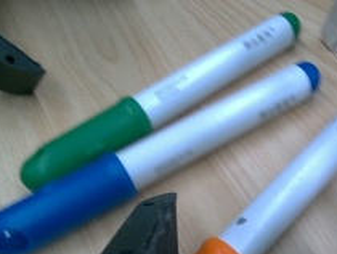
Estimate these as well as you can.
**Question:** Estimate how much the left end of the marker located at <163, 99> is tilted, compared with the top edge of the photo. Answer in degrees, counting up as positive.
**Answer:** -30

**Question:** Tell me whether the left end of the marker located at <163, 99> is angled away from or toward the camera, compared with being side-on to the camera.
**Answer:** Toward the camera

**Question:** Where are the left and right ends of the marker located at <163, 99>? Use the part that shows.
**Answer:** <22, 181> and <299, 22>

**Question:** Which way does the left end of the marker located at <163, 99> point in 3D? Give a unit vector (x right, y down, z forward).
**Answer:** x=-0.80, y=0.50, z=-0.33

